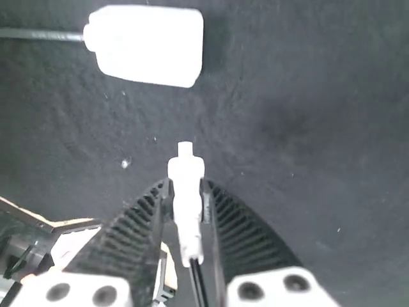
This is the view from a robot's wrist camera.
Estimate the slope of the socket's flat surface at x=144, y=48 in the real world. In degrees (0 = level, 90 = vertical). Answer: 2°
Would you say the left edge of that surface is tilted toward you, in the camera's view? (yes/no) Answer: no
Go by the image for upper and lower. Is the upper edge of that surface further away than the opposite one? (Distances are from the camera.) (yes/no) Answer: no
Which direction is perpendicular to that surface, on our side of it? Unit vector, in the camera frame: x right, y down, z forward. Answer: [-0.10, 0.59, -0.80]
